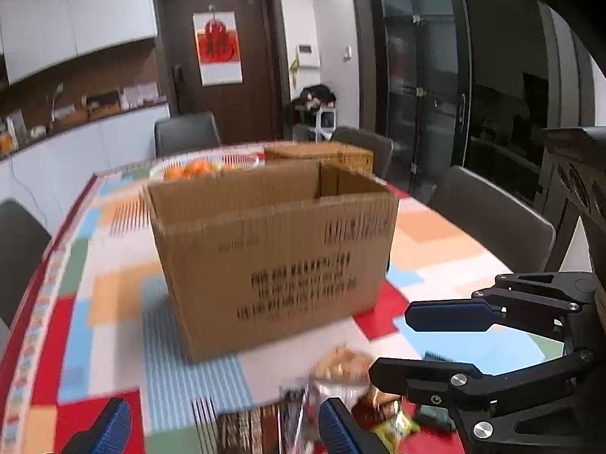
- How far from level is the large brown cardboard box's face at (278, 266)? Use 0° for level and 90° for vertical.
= 89°.
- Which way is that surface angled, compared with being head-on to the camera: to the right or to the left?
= Right.
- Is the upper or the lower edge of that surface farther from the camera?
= Lower.
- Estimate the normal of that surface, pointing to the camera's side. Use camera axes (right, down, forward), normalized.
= x=0.47, y=0.40, z=-0.78
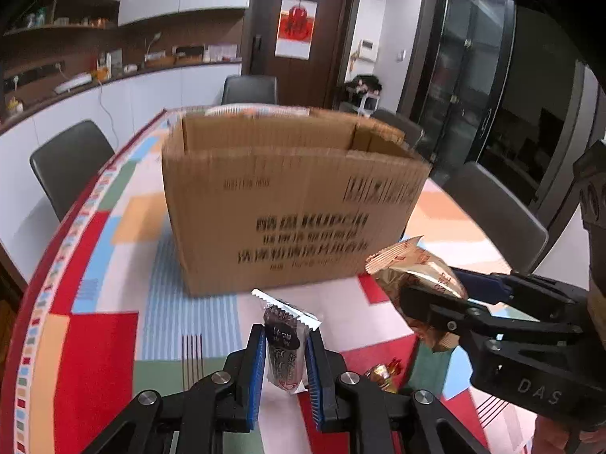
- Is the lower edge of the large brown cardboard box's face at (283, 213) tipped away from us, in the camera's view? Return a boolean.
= True
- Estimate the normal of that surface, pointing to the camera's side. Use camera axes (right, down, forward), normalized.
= x=0.30, y=0.62, z=-0.73
